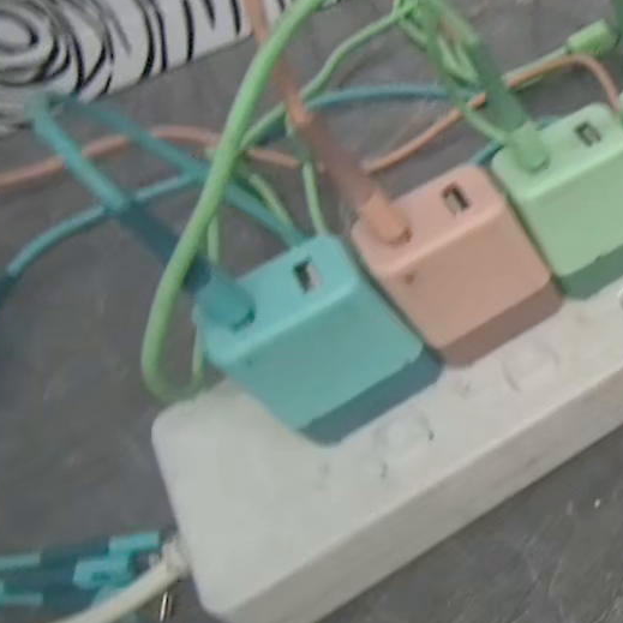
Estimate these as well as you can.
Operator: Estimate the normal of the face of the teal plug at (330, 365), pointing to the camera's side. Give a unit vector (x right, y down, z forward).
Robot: (0.24, 0.59, -0.77)
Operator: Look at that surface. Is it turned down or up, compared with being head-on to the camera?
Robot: down
